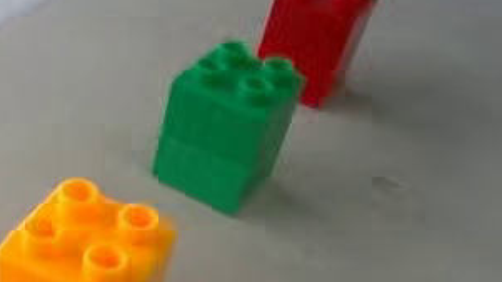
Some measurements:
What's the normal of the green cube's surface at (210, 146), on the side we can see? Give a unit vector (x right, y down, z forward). [-0.32, 0.34, -0.88]
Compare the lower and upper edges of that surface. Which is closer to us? upper
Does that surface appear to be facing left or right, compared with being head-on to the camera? left
